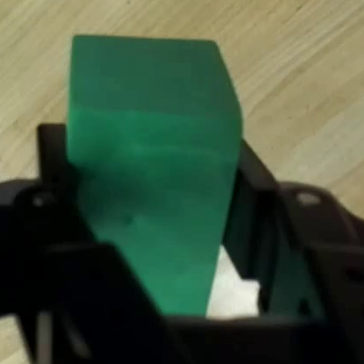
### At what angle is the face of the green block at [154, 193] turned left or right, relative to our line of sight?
5° right

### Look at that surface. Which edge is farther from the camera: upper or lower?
lower

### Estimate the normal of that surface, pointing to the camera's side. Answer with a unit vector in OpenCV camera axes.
[0.11, 0.51, -0.85]

